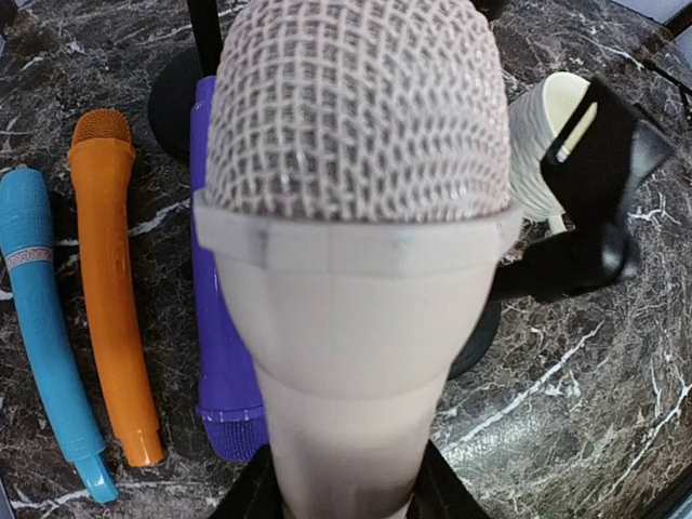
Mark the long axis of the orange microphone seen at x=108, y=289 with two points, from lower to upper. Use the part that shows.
x=147, y=465 and x=102, y=109
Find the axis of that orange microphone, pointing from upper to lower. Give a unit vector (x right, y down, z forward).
(0.18, 0.98, -0.07)
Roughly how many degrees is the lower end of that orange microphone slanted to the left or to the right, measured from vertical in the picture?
right by 7°
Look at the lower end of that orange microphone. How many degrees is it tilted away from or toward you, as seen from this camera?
toward by 7°
